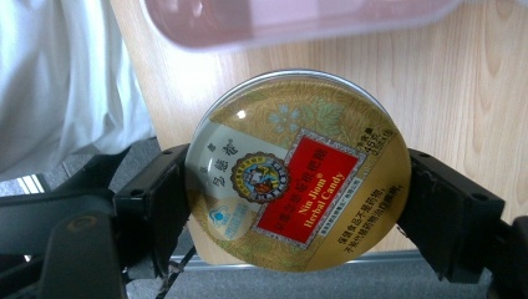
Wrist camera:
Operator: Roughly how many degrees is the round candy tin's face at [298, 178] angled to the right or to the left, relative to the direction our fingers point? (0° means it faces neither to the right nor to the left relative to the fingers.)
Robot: left by 3°
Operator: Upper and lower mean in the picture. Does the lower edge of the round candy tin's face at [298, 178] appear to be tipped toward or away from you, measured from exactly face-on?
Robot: away
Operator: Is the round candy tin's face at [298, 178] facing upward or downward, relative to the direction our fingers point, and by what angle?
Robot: down by 6°
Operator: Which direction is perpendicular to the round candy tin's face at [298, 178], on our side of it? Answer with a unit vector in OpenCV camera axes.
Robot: [-0.05, 0.40, -0.92]
